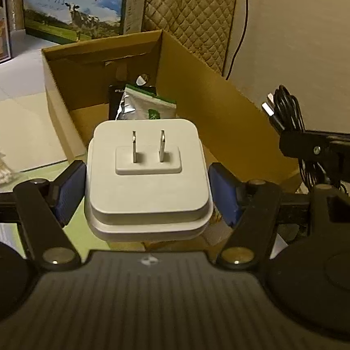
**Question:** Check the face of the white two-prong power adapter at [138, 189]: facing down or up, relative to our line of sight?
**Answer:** up

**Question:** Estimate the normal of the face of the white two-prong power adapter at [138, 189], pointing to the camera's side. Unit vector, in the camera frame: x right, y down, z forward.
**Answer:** [0.08, -0.54, -0.83]

